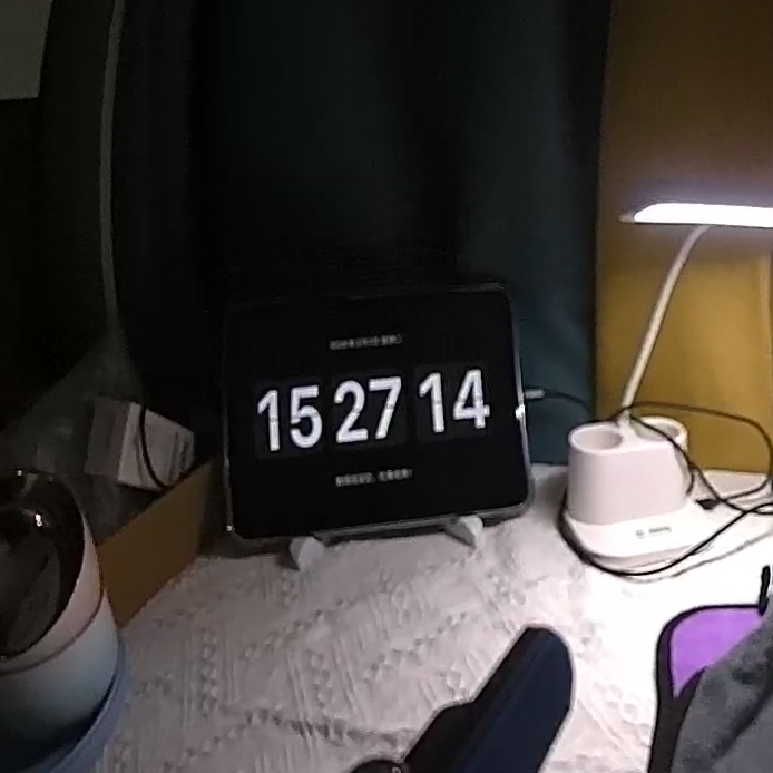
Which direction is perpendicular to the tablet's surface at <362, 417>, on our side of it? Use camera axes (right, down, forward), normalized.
x=-0.08, y=-0.22, z=-0.97
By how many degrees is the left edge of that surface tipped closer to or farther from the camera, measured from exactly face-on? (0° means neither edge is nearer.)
7° farther
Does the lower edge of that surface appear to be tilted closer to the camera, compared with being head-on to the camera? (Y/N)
Y
